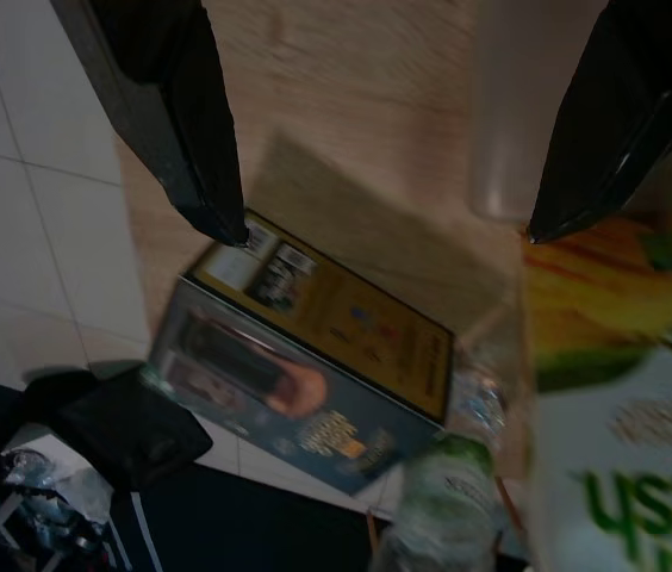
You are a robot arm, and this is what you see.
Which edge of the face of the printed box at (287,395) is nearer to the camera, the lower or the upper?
Upper.
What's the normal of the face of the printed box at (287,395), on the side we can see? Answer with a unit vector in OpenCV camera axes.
(-0.24, 0.52, -0.82)
